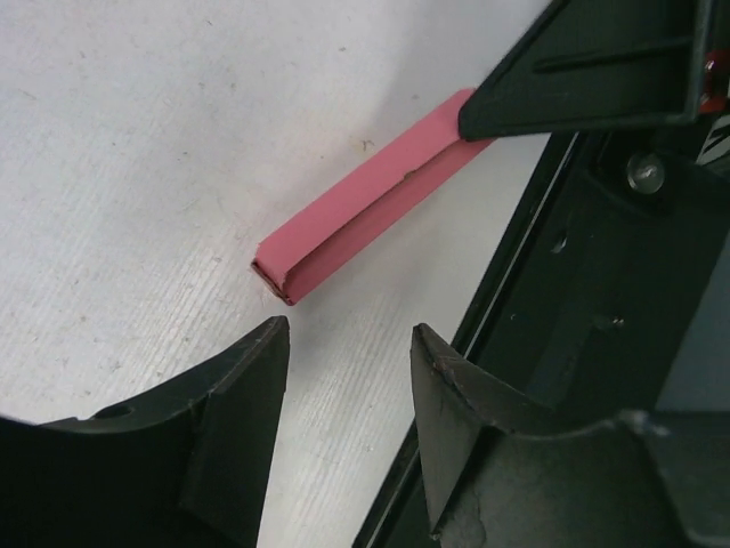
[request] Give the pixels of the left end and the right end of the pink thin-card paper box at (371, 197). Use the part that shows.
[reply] (267, 283) and (483, 105)
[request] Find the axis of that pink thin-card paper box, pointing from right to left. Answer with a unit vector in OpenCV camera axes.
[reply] [-0.75, 0.64, -0.17]
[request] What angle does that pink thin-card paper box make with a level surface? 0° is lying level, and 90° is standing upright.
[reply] 2°
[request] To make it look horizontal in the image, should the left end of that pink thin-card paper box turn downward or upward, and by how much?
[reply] turn it up by 39°
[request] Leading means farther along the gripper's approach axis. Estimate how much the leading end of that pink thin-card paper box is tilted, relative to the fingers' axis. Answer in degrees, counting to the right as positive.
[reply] 51
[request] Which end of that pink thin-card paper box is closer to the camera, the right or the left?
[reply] left
